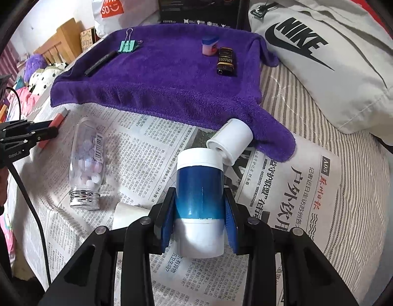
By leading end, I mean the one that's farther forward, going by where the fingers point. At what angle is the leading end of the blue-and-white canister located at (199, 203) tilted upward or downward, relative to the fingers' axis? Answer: 56° up
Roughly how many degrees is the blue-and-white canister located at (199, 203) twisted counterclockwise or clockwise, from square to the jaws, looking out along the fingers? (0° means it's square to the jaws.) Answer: 1° CW
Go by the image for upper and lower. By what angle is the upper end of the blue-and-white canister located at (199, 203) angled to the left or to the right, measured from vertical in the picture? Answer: 1° right
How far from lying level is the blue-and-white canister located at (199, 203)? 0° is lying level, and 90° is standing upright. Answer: 3°
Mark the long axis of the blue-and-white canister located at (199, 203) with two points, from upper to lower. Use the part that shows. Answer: (200, 148) and (198, 258)
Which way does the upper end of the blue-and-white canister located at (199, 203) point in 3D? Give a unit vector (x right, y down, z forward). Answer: x=0.02, y=-0.94, z=0.34
